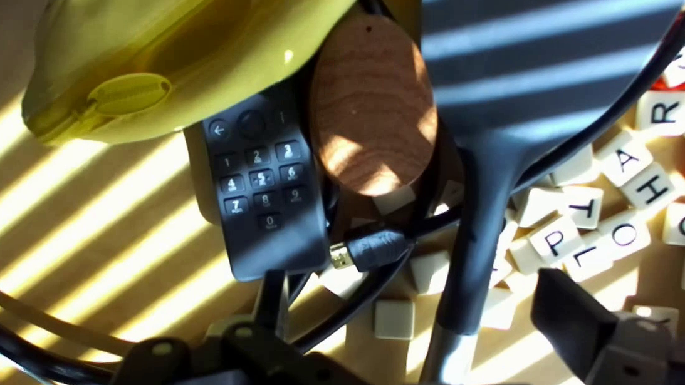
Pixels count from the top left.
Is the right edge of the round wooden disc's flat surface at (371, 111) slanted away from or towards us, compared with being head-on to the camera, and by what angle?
away by 17 deg
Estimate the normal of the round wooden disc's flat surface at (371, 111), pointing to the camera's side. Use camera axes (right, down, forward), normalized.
(0.22, 0.06, -0.97)
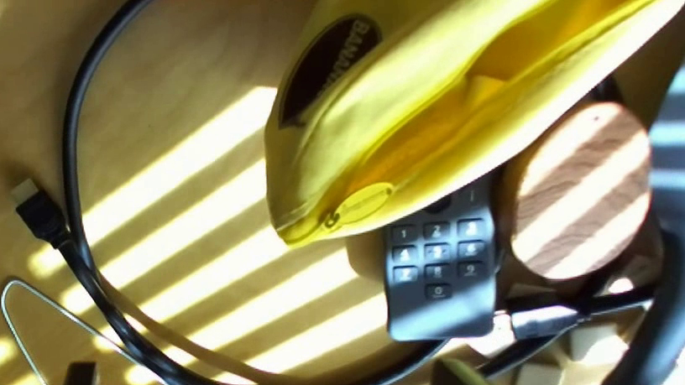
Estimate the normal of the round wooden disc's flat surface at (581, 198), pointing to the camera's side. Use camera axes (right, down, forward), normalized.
(0.25, 0.24, -0.94)
